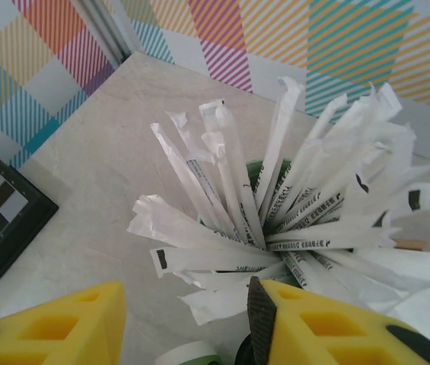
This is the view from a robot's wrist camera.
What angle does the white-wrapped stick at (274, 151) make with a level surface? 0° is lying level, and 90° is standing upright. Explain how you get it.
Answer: Ends: upper (293, 78); lower (257, 220)
Axis, lower to upper (right, down, forward): [0.05, -0.71, -0.70]
Up: [-0.22, -0.47, -0.85]
Result: 67°
